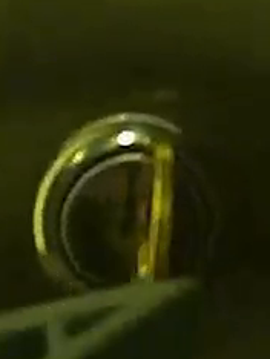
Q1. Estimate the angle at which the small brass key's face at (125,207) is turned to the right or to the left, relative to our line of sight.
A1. Right by 5 deg.

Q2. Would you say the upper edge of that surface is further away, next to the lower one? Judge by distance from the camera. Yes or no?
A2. No.

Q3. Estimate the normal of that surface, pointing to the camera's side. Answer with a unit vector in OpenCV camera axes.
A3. x=0.09, y=0.15, z=-0.98

